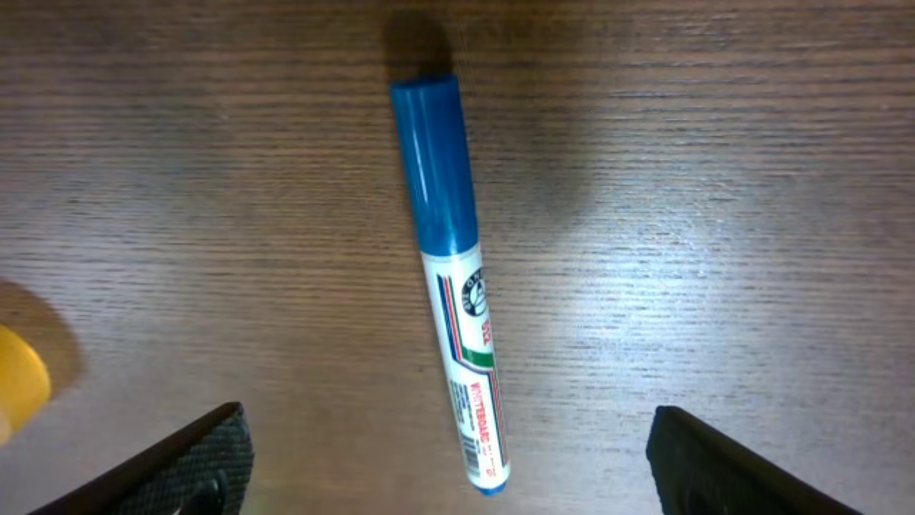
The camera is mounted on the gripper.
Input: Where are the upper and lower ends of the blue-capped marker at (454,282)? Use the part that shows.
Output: (419,79) and (491,494)
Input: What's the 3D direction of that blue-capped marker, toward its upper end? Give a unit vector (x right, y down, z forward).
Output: [-0.14, -0.85, -0.51]
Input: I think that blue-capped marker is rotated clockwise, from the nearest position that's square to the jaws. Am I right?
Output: no
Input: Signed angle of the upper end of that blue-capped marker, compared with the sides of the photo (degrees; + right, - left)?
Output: -10
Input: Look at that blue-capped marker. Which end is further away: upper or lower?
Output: the lower end
